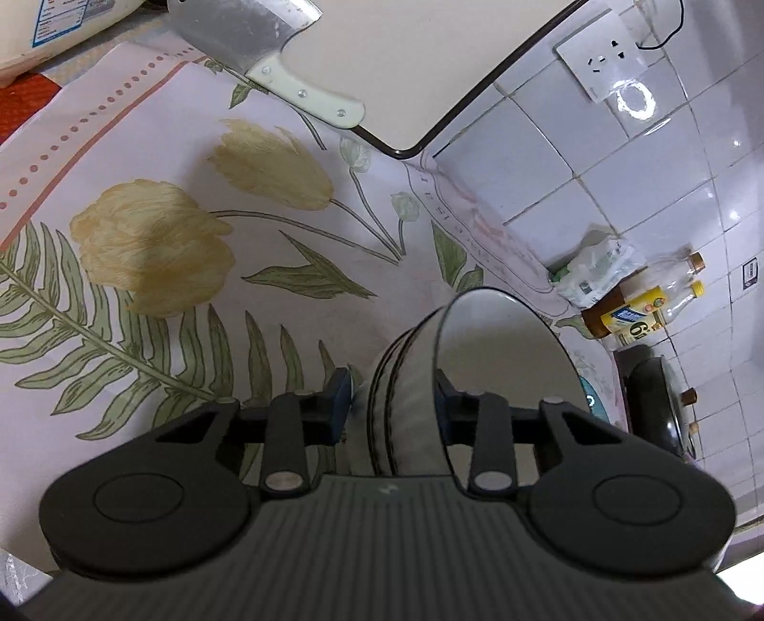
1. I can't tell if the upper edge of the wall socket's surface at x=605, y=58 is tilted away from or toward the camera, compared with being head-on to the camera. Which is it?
toward
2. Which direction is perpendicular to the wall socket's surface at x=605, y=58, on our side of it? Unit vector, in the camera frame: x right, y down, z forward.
[-0.06, 0.82, -0.57]
